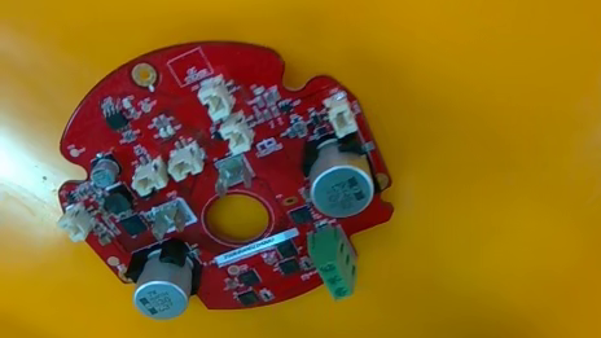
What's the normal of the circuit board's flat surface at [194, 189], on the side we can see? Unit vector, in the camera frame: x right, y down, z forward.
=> (0.03, 0.52, -0.85)
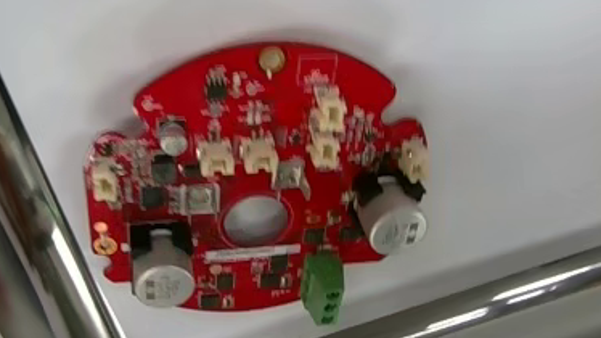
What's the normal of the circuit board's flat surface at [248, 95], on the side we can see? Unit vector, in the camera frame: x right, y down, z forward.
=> (0.26, 0.59, -0.76)
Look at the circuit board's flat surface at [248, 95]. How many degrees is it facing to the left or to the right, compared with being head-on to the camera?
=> right by 13°
